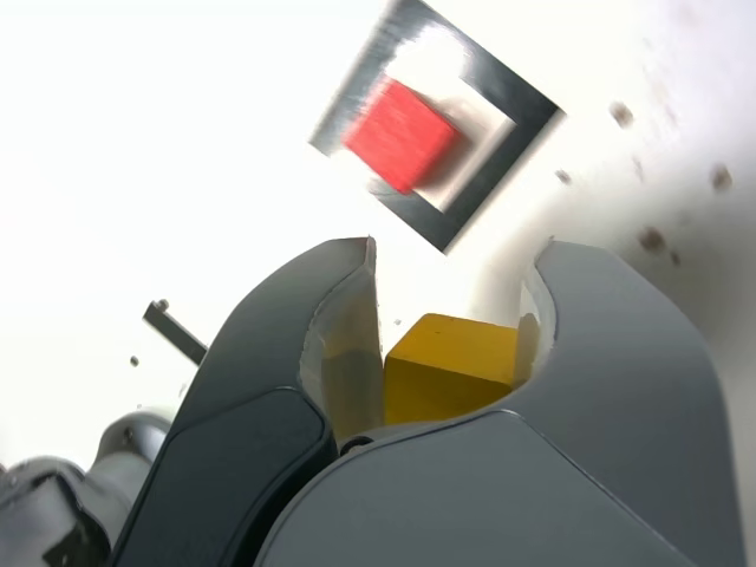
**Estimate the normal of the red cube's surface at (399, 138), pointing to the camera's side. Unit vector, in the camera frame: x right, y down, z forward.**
(-0.30, 0.27, -0.91)

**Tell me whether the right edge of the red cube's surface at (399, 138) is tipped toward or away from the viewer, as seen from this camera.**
Toward.

